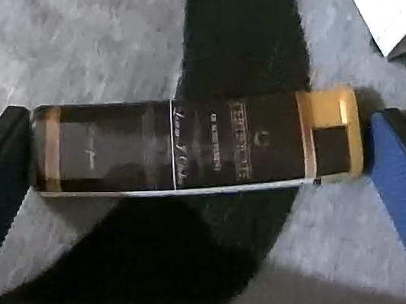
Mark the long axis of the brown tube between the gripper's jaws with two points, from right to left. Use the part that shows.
(361, 127) and (34, 156)
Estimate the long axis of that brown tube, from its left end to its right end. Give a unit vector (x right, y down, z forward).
(1.00, -0.09, -0.01)
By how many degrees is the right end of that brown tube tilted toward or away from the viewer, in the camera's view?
1° toward the viewer.
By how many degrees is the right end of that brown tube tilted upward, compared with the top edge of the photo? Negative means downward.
5
